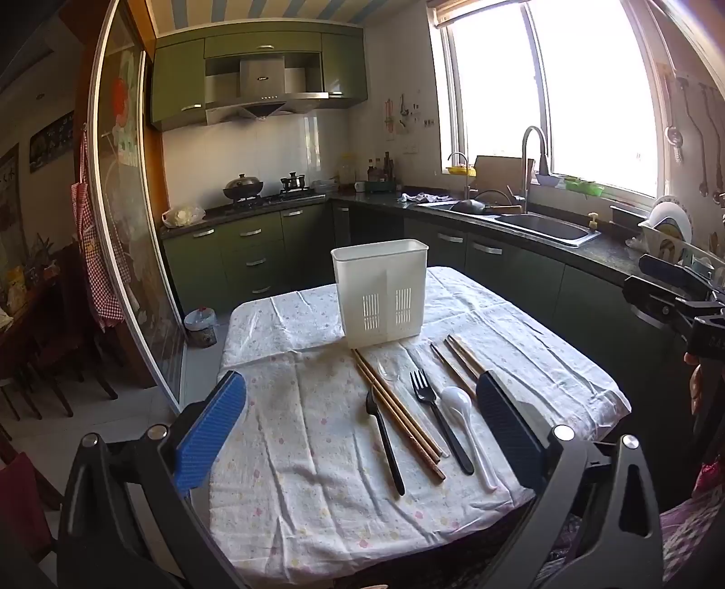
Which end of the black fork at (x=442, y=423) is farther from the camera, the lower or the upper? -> Upper
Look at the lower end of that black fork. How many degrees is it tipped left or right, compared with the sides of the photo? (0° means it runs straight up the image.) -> 30° right
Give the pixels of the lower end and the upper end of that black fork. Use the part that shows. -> (x=471, y=474) and (x=413, y=371)
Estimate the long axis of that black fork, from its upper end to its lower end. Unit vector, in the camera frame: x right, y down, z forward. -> [0.24, 0.44, -0.87]
